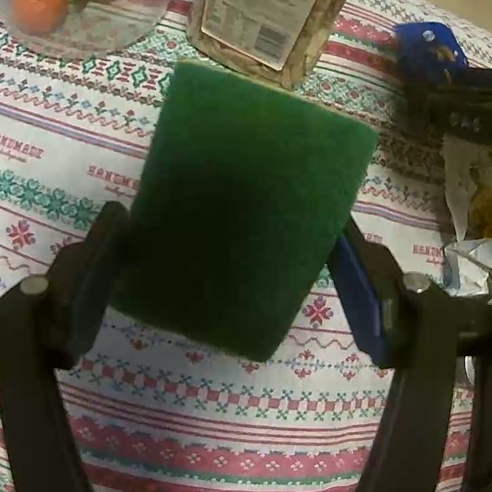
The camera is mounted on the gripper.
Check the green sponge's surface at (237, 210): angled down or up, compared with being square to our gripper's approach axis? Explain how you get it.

Normal (right, down, forward): x=-0.09, y=0.39, z=-0.92
Fingers: x=-0.07, y=-0.57, z=0.82
Result: up

